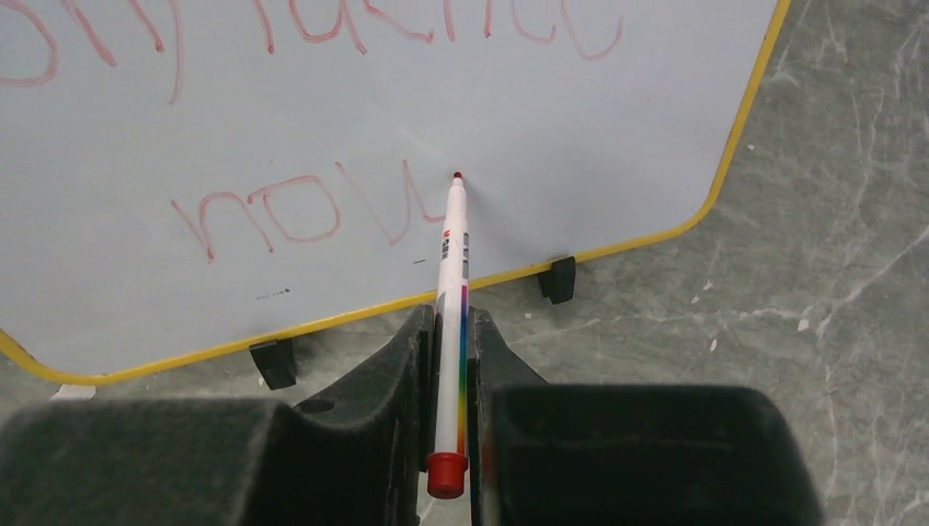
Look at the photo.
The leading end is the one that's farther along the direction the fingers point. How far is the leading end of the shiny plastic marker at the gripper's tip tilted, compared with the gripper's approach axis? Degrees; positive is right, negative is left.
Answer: -1
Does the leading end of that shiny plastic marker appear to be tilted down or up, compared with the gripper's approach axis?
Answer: Down
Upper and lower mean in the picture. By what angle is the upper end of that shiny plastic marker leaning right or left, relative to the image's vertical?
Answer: 1 degree right
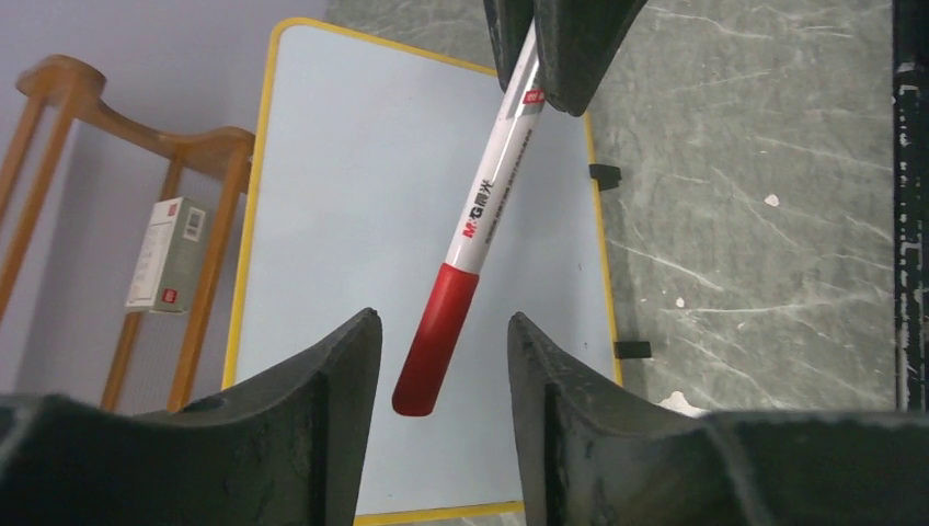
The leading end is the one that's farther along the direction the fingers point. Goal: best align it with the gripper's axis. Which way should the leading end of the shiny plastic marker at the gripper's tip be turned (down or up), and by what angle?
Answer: Turn it 45 degrees down
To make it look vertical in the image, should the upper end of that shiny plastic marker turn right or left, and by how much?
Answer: Turn it 20 degrees left
